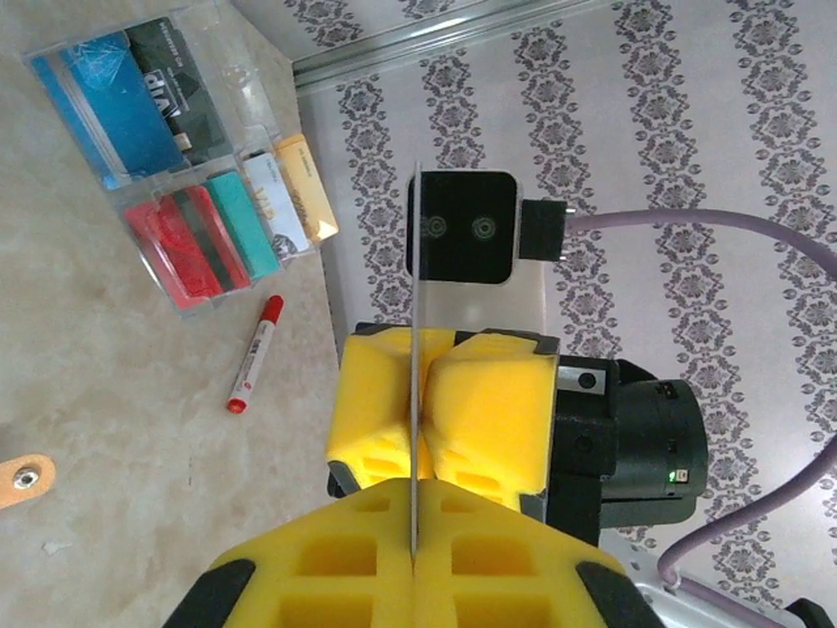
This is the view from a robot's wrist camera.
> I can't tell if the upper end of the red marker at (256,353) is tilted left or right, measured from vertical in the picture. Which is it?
Right.
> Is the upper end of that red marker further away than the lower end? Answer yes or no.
Yes.
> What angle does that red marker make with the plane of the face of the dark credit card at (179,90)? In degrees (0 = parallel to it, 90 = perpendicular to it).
61°.
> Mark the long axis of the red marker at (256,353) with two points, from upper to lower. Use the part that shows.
(278,295) and (234,412)
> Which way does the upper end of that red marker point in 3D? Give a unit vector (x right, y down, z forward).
(0.05, -0.68, 0.74)
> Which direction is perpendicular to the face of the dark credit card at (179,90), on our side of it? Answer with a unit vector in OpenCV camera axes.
(0.37, 0.42, -0.83)
